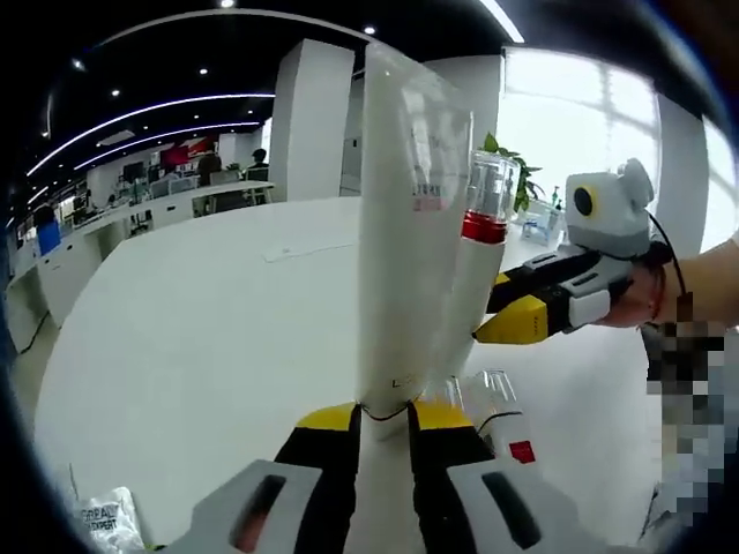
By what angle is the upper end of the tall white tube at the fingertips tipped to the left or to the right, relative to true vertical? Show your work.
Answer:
Ends: upper (422, 45); lower (387, 419)
Axis, lower to upper (right, down, forward): [0.04, -0.92, -0.38]
Up: [0.07, -0.90, -0.43]
Result: To the left by 2°.
